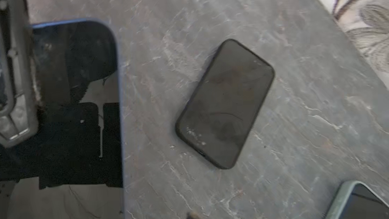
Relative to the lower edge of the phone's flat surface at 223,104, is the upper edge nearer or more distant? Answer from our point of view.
more distant
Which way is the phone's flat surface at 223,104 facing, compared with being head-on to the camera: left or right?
right
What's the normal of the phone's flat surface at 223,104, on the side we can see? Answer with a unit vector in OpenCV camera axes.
x=0.54, y=-0.26, z=-0.80
